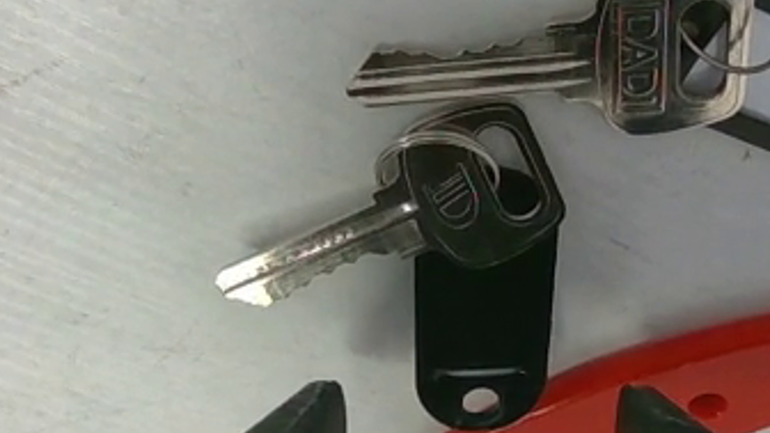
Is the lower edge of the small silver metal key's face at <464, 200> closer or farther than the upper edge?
farther
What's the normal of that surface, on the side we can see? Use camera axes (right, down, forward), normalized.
[-0.02, 0.44, -0.90]
